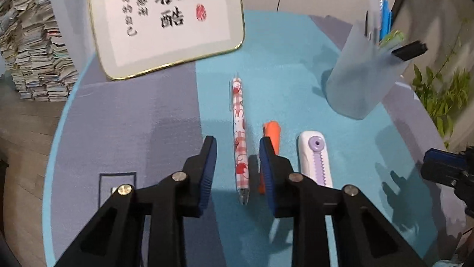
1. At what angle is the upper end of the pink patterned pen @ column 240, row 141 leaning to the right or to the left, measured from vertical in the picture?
3 degrees left
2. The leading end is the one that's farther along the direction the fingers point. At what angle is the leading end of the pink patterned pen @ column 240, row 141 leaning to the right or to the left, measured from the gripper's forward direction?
4 degrees left
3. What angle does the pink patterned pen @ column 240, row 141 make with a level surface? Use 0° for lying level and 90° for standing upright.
0 degrees
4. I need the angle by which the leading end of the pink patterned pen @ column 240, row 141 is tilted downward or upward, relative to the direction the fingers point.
34 degrees up
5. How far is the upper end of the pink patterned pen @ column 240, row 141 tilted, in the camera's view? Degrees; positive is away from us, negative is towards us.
30
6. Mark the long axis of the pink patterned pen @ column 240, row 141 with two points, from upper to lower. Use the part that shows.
column 236, row 77 and column 244, row 204
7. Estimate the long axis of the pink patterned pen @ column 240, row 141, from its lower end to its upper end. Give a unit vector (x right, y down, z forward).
(-0.04, -0.87, 0.48)
